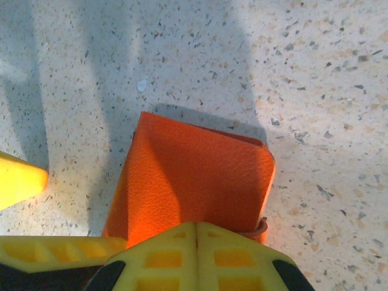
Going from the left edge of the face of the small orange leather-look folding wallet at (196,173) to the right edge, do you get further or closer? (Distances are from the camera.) Closer
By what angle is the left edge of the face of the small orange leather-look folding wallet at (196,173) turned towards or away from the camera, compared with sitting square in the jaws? Away from the camera by 26°
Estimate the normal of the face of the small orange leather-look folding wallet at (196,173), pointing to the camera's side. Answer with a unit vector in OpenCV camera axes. (-0.45, 0.00, -0.89)
